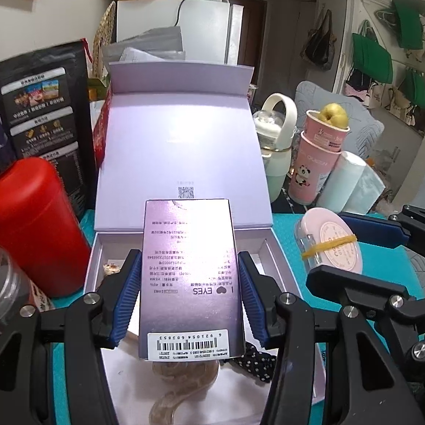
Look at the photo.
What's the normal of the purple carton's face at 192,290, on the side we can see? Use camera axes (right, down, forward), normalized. (0.13, -0.51, -0.85)
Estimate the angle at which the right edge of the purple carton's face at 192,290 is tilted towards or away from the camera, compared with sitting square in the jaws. 1 deg away from the camera
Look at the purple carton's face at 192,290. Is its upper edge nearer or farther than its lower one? farther
